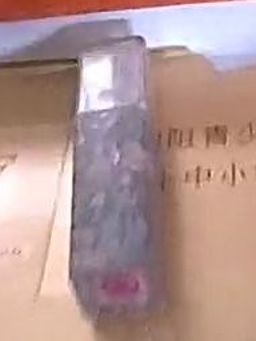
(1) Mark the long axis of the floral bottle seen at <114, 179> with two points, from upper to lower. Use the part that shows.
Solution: <112, 38> and <116, 320>
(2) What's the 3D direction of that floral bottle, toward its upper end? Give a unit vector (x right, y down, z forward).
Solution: [-0.02, -0.78, 0.62]
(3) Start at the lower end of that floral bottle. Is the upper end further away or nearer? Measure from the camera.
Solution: further away
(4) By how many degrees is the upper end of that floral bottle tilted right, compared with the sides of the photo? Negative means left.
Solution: -1
